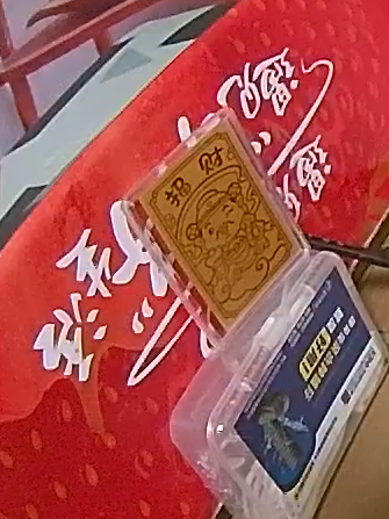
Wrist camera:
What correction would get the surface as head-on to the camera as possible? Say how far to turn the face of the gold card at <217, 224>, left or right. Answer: turn it 31 degrees left
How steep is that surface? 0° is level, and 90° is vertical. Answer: 80 degrees
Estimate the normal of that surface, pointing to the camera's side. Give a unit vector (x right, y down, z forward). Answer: x=0.49, y=0.04, z=-0.87
